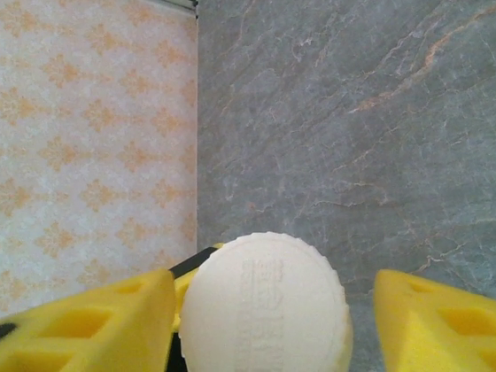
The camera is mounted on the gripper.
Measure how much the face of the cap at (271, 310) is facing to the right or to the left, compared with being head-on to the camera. 7° to the left
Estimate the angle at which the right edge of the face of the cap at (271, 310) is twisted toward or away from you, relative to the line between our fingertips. 6° toward me
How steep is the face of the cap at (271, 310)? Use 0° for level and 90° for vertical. 50°
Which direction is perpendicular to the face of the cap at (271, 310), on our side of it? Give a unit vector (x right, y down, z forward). [-0.17, -0.45, -0.87]
